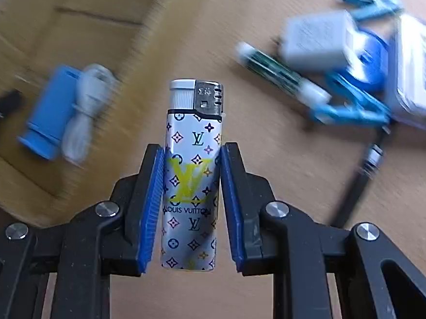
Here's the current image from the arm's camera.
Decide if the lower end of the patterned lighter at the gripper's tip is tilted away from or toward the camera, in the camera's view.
Away from the camera
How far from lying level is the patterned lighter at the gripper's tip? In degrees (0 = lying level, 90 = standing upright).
16°
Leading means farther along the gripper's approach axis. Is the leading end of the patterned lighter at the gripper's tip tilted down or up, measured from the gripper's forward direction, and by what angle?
65° up
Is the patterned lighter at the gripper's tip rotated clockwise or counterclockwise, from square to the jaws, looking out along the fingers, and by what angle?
4° clockwise
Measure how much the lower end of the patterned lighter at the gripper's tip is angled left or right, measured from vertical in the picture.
4° left
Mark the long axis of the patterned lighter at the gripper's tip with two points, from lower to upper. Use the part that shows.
(186, 269) and (199, 79)
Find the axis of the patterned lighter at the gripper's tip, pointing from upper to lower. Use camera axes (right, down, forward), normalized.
(-0.06, 0.99, 0.10)
